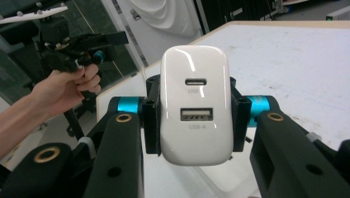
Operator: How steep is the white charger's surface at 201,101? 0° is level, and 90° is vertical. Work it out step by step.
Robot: Normal (right, down, forward): x=-0.02, y=-0.15, z=-0.99
Up: x=-0.37, y=-0.78, z=-0.50
Result: 52°.
